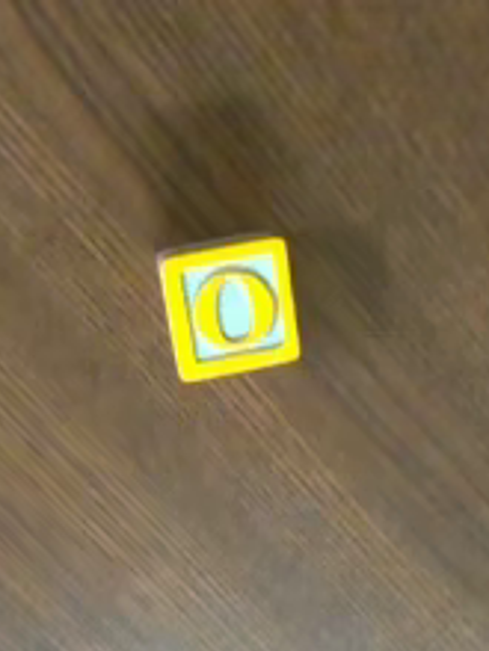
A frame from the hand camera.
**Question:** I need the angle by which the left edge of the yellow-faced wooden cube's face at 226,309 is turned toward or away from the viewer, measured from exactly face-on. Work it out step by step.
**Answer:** Normal (right, down, forward): (0.12, 0.15, -0.98)
Result: Toward by 6 deg

